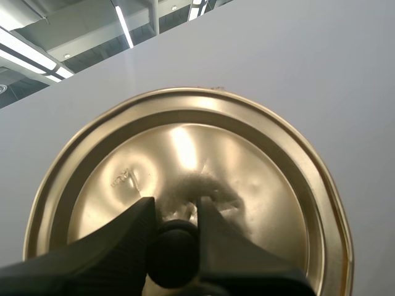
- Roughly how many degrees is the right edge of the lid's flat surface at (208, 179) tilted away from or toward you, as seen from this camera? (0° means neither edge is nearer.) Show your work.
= Normal (right, down, forward): (-0.07, -0.08, -0.99)
Result: toward me by 1 degree
